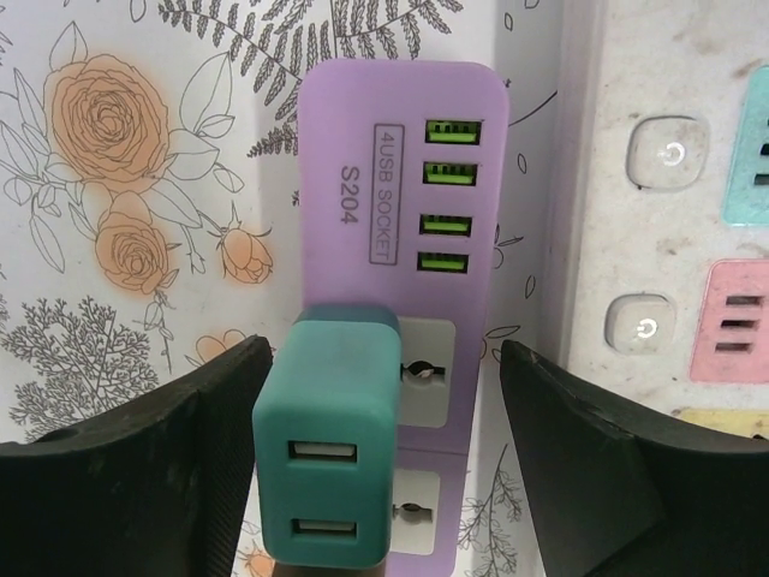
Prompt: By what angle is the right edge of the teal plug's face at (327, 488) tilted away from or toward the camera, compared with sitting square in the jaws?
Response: 2 deg toward

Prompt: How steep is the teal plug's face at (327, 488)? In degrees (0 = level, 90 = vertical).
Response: 2 deg

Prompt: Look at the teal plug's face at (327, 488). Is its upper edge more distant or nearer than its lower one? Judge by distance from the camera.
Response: nearer

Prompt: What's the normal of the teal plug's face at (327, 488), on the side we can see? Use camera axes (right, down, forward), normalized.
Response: (-0.05, 0.33, -0.94)

